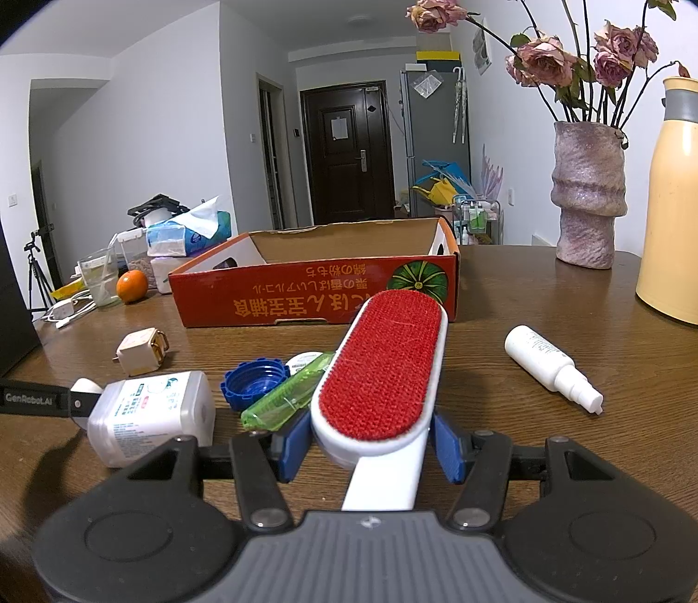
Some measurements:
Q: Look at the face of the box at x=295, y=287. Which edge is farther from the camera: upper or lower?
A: lower
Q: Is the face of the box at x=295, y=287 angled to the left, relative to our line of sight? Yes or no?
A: yes
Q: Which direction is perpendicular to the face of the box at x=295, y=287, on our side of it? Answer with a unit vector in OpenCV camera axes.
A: x=-0.17, y=0.43, z=-0.88
